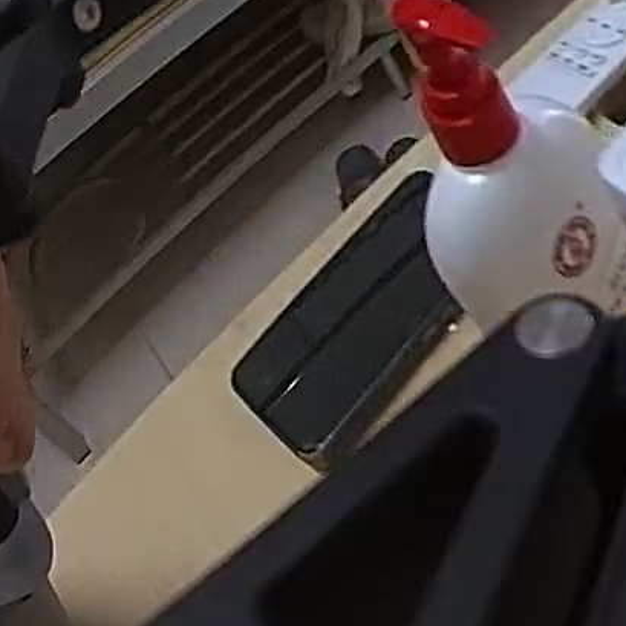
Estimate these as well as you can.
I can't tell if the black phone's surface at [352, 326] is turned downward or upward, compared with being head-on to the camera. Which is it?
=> up
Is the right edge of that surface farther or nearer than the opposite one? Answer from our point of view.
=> nearer
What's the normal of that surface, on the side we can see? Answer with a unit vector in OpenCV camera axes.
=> x=-0.51, y=-0.54, z=-0.67
